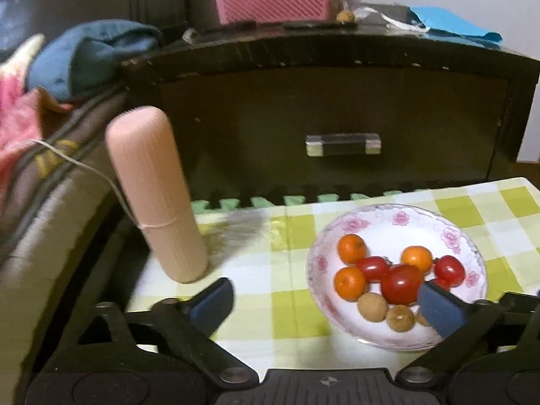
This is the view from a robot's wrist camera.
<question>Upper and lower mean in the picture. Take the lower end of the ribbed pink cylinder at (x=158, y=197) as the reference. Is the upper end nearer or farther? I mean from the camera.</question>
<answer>nearer</answer>
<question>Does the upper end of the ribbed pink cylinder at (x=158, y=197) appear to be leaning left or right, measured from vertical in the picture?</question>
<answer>left</answer>
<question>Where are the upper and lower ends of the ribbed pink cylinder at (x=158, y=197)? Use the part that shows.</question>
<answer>(x=131, y=109) and (x=195, y=281)</answer>
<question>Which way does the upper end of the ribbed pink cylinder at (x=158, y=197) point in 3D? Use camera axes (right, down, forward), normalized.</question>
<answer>[-0.11, -0.79, -0.61]</answer>
